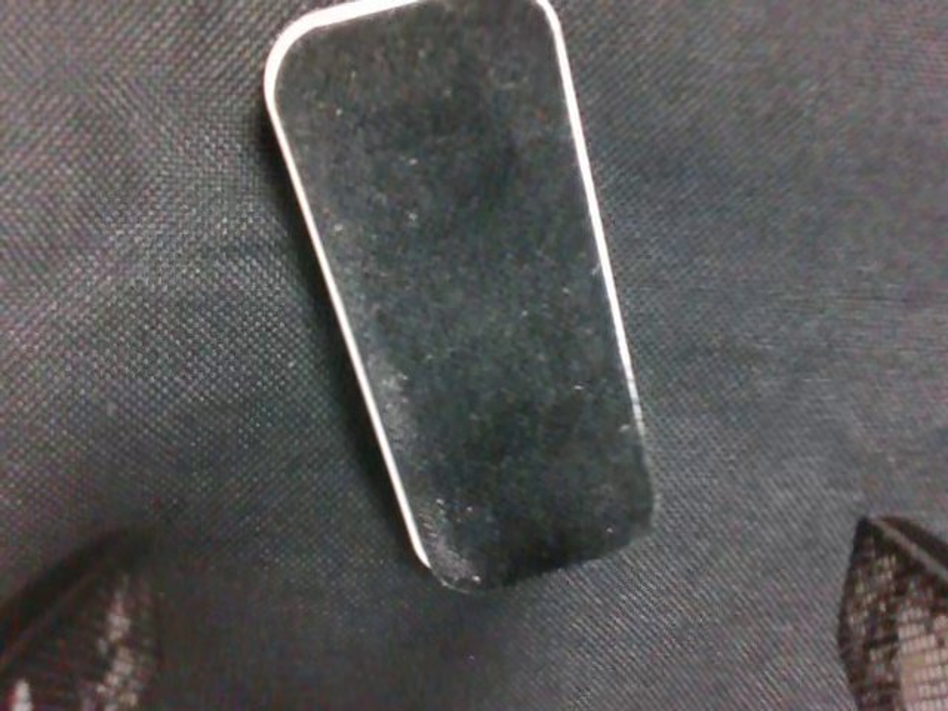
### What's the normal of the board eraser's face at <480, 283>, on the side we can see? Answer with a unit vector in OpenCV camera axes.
[0.14, 0.32, -0.94]

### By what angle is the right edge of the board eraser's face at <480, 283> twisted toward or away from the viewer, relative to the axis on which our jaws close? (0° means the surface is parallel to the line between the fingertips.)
8° away

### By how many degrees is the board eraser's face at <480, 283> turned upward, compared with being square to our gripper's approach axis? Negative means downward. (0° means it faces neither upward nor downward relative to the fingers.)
3

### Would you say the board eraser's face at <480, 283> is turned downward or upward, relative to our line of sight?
down

